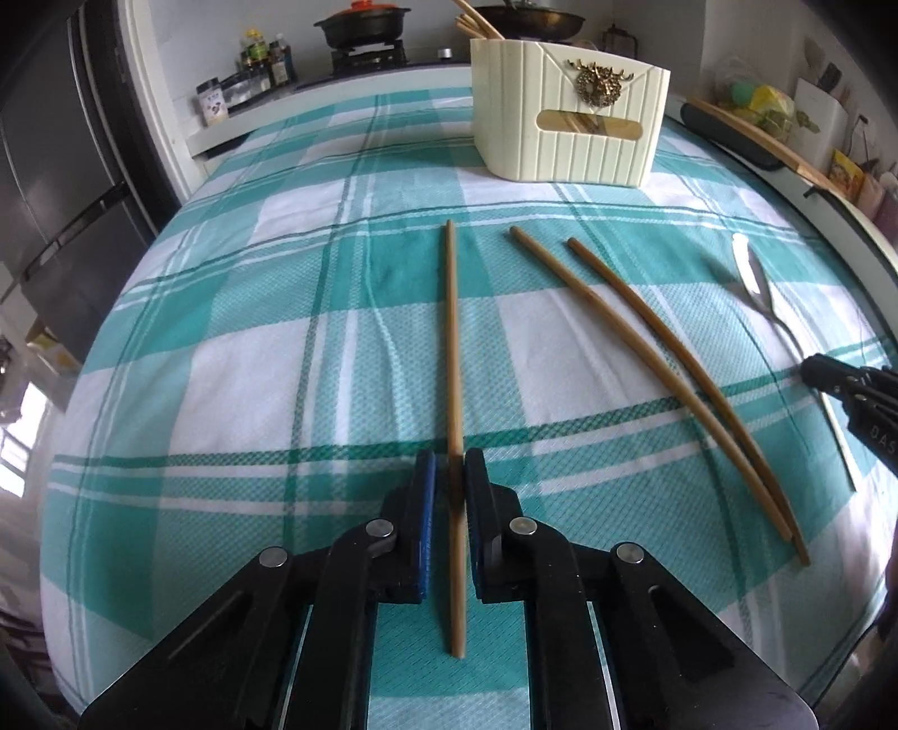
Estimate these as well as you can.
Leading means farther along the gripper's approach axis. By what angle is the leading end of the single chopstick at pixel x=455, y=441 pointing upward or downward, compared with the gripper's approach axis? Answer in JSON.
{"direction": "up", "degrees": 39}
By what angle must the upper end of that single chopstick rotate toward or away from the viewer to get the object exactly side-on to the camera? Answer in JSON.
{"turn": "toward", "degrees": 38}
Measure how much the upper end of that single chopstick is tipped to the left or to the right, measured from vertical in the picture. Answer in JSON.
{"direction": "left", "degrees": 1}
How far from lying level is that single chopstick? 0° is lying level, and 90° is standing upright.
2°
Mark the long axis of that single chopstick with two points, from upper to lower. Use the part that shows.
x=449, y=220 and x=459, y=658
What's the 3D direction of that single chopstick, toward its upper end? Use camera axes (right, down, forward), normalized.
(-0.01, -0.80, 0.60)
